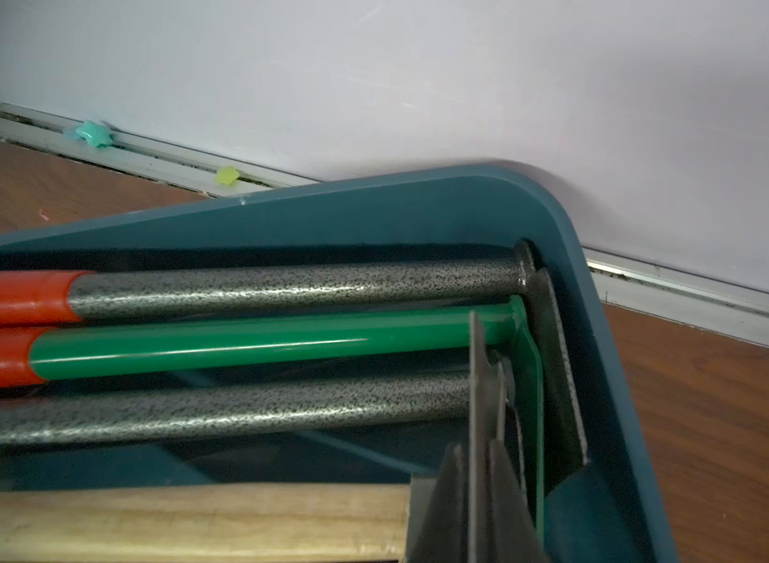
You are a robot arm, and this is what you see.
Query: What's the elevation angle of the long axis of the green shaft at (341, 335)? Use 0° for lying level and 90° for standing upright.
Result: 8 degrees.
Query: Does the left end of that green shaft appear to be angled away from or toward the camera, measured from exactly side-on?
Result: Away.
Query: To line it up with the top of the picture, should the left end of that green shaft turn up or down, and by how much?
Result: Turn it up by 5 degrees.
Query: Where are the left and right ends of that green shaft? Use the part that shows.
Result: (28, 362) and (526, 319)
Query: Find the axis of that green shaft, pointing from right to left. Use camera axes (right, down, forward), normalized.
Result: [-0.99, 0.07, 0.14]
